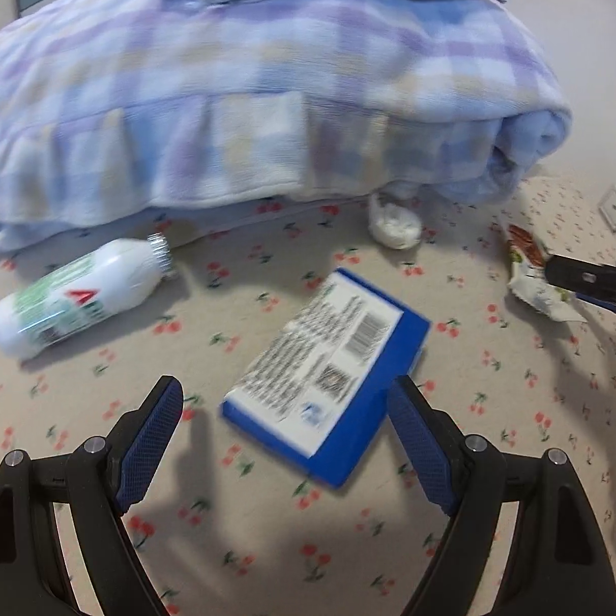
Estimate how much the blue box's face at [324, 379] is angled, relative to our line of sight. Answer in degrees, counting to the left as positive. -10
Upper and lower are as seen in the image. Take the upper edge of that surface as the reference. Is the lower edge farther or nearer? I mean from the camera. Nearer.
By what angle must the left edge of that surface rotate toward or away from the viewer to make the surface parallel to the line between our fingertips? Turn it away from the viewer by 3 degrees.
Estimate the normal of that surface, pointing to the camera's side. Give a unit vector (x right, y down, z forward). [0.11, -0.51, -0.85]
